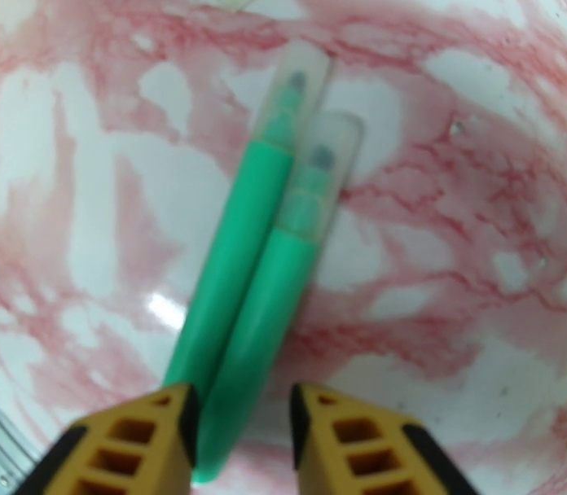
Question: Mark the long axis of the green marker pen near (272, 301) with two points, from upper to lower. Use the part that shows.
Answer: (338, 111) and (196, 480)

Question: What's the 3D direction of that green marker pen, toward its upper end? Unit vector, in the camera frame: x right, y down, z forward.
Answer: x=0.34, y=-0.94, z=0.02

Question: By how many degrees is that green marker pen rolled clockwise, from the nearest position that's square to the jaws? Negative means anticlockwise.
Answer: 23

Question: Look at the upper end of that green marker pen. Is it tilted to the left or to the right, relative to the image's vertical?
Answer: To the right

